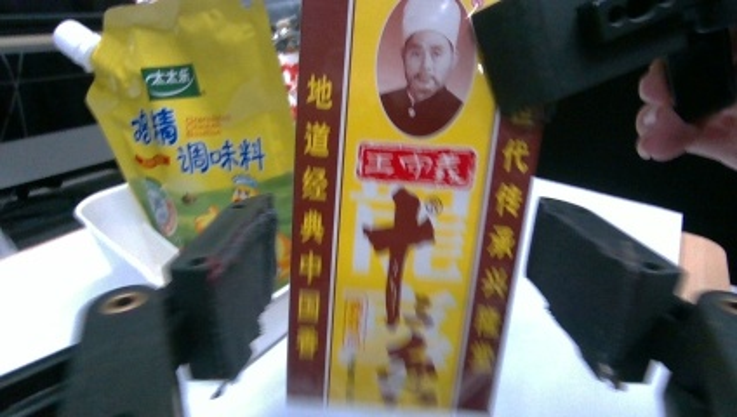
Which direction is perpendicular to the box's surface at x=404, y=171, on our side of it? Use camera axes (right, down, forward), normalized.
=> (-0.08, 0.11, -0.99)
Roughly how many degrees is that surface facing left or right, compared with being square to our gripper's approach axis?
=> 4° left
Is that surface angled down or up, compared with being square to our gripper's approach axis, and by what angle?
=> 11° up
